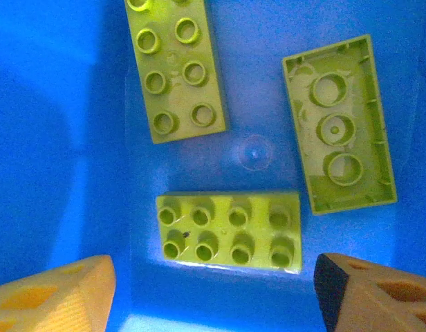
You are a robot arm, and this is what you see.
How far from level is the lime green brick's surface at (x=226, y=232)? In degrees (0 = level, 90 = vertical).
1 degree

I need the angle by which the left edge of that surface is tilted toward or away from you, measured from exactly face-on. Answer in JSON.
{"direction": "away", "degrees": 11}

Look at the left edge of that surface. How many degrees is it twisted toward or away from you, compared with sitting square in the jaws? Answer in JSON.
{"direction": "away", "degrees": 13}

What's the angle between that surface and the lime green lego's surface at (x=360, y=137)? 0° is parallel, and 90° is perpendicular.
3 degrees

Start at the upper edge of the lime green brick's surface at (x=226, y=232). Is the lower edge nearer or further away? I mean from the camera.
further away

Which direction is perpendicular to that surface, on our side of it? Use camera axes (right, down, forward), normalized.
x=-0.23, y=0.13, z=-0.97

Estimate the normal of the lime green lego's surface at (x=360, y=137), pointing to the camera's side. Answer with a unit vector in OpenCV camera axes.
x=-0.17, y=0.12, z=-0.98

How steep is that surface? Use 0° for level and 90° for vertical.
2 degrees

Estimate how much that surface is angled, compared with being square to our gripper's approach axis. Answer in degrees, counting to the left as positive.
10

